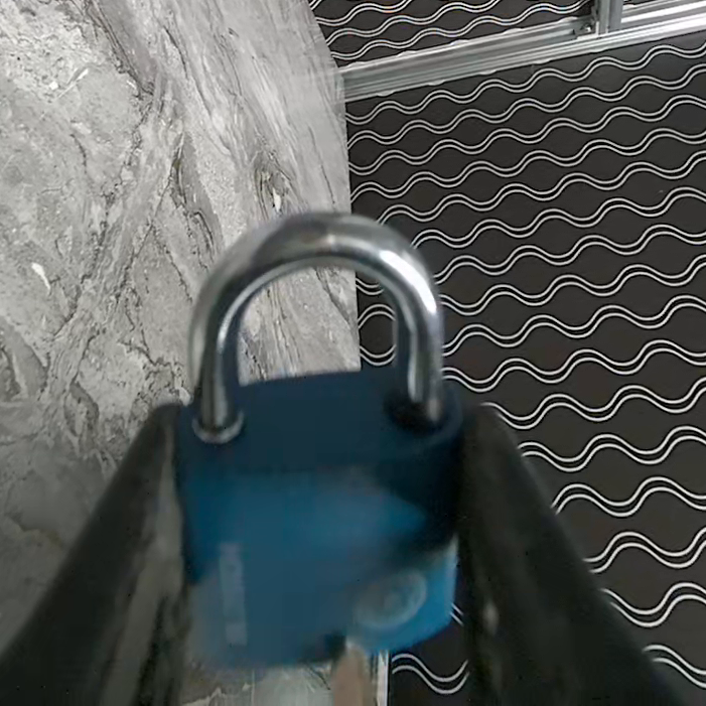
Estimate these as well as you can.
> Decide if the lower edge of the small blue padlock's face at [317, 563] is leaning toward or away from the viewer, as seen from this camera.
Away
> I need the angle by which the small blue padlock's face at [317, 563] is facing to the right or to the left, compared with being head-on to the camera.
Right by 7 deg
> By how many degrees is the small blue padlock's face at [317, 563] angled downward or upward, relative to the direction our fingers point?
Up by 6 deg
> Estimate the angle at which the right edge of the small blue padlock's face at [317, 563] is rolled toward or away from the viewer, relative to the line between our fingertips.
Away by 4 deg
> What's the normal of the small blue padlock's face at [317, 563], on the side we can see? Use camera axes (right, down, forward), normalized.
[0.11, 0.67, -0.73]
